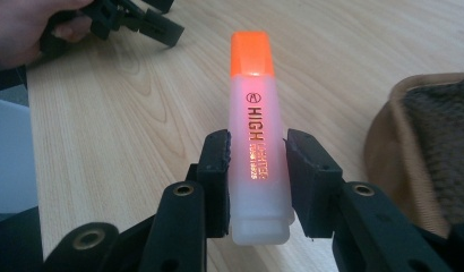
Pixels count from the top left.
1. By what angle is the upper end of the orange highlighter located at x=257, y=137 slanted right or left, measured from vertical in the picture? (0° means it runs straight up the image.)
3° left
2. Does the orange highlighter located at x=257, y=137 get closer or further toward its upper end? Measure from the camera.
further
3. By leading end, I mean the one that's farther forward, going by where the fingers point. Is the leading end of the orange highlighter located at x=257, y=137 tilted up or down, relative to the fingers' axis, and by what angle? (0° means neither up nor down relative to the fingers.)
43° up
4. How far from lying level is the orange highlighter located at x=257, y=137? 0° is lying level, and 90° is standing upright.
8°
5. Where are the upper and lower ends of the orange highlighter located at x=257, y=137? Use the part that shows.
x=251, y=31 and x=263, y=244
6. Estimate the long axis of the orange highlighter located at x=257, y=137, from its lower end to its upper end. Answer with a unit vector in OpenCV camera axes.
(0.00, -0.87, 0.49)
